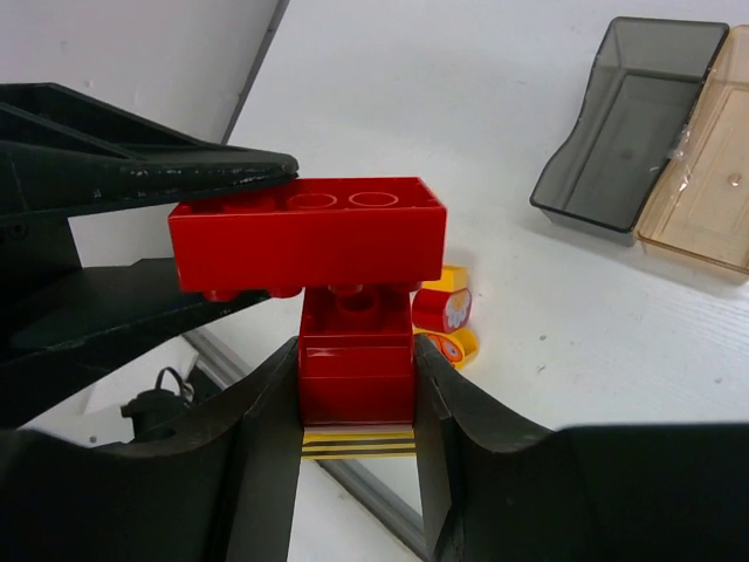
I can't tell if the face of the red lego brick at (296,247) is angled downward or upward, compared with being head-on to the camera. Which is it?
Downward.
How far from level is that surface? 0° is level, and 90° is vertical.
52 deg.
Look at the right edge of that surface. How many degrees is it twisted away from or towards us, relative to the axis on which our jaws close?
6 deg away from us.
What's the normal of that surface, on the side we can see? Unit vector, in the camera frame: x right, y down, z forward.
(0.10, 0.46, -0.88)
